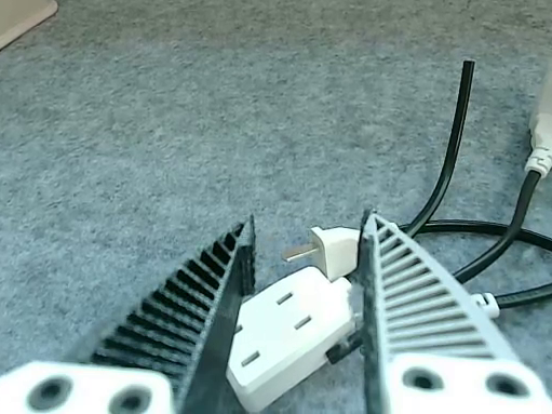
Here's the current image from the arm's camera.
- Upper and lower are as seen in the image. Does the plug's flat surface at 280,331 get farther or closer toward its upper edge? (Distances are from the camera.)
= farther
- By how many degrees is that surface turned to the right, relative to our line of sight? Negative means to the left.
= -4
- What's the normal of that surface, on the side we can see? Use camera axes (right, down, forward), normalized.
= (-0.07, -0.66, -0.75)
